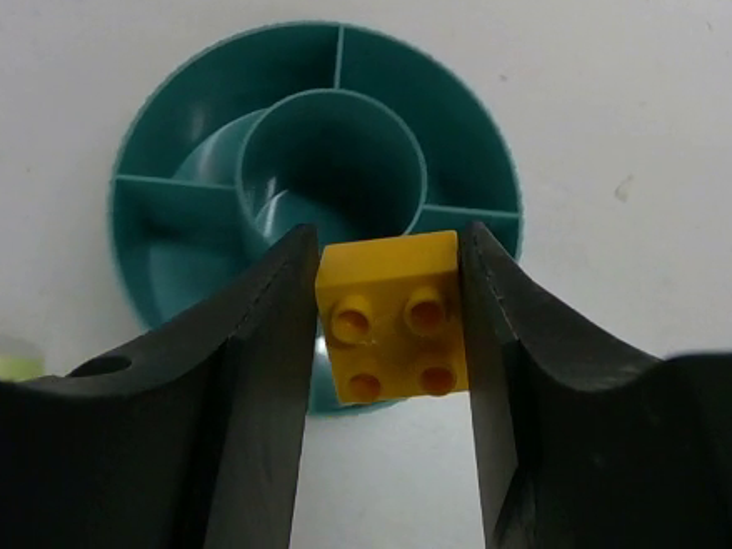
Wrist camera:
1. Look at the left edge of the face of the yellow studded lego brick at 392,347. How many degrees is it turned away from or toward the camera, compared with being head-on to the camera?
Away from the camera by 2°.
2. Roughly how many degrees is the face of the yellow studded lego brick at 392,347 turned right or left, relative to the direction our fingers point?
Right by 1°.
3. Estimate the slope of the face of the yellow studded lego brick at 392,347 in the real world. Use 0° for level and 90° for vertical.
39°.
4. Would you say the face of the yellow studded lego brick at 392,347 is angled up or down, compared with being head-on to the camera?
Down.
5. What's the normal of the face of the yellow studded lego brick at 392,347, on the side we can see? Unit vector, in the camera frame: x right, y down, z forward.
x=-0.06, y=0.43, z=-0.90
